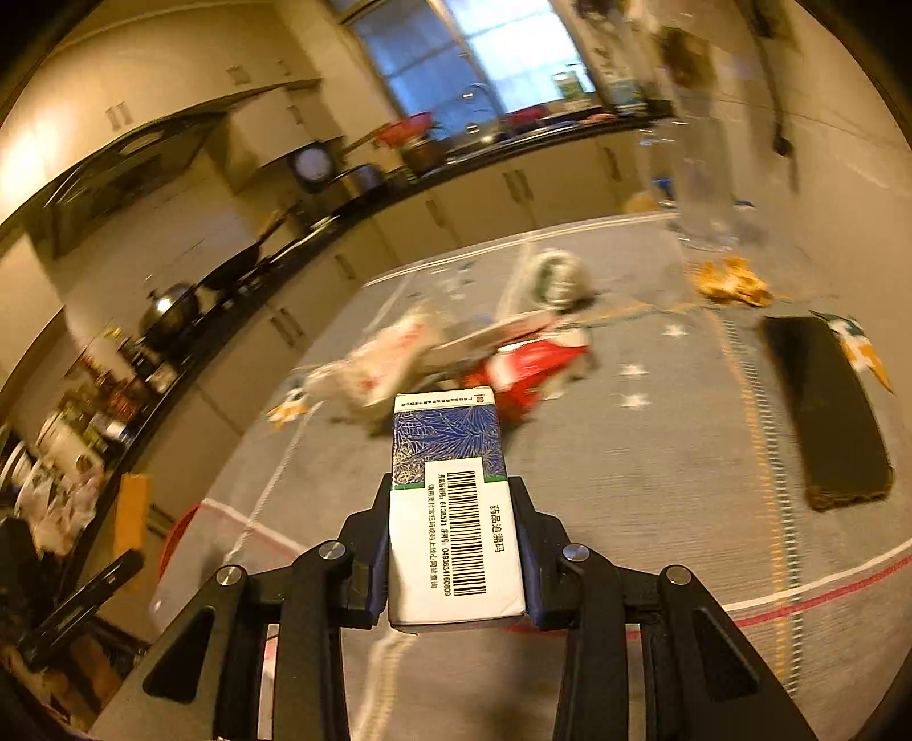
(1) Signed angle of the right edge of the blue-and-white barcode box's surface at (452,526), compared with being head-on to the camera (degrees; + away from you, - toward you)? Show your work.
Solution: Normal (right, down, forward): (-0.09, -0.69, -0.72)
Result: -6
